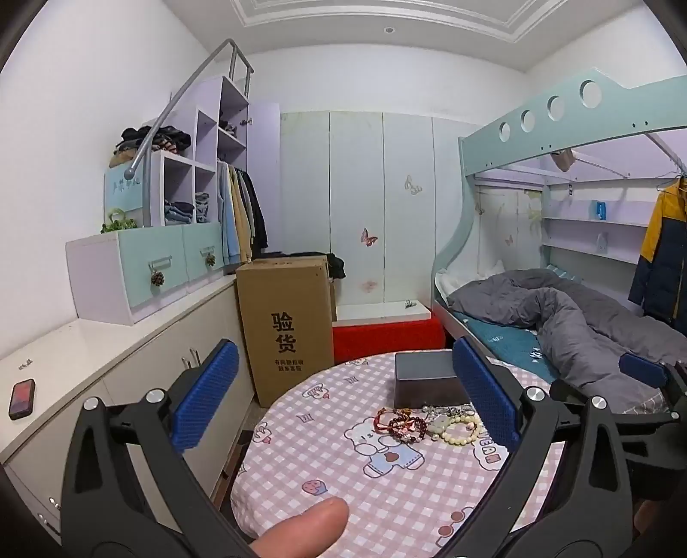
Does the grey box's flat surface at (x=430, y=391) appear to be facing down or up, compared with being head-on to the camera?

down

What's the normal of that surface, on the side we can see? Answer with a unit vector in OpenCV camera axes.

[-0.16, 0.22, -0.96]

